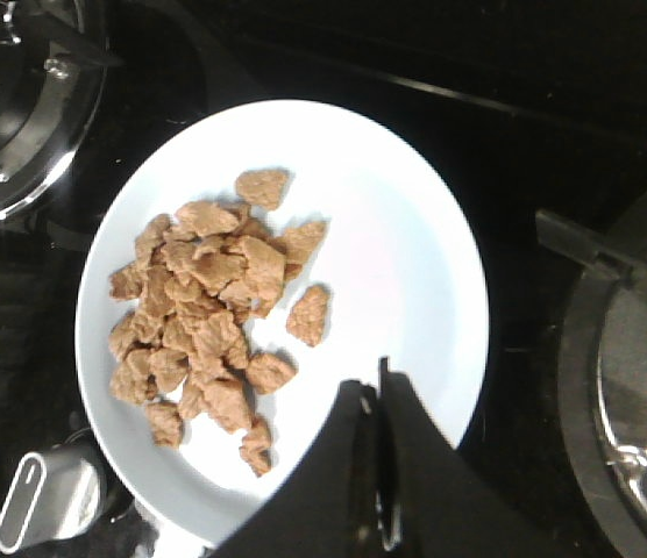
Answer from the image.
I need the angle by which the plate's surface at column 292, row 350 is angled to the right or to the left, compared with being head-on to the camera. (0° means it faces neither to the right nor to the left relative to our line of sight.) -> 20° to the left.
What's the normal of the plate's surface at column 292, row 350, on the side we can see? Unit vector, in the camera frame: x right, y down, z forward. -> [-0.30, -0.05, -0.95]
